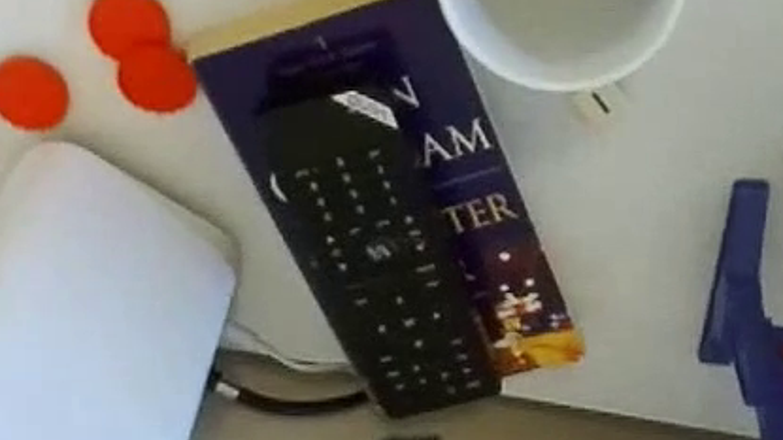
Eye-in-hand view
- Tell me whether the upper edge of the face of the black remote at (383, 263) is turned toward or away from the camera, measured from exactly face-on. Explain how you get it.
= Normal (right, down, forward): [-0.08, 0.53, -0.85]
Result: toward
